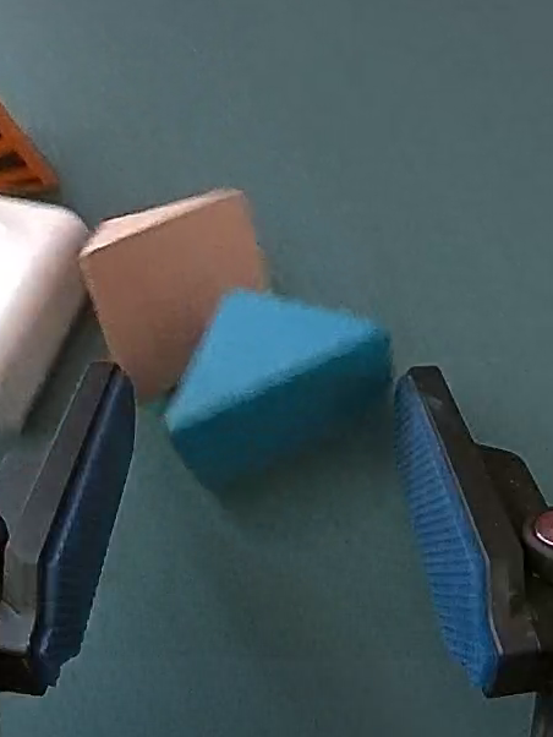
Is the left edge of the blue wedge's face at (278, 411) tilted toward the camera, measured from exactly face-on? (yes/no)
Yes.

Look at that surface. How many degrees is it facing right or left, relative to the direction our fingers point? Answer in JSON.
{"direction": "right", "degrees": 25}

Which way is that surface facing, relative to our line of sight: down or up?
Down.

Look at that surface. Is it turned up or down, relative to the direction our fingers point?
Down.

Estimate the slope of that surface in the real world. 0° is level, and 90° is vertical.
87°.

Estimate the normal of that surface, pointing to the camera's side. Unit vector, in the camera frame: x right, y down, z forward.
[0.40, 0.76, -0.52]

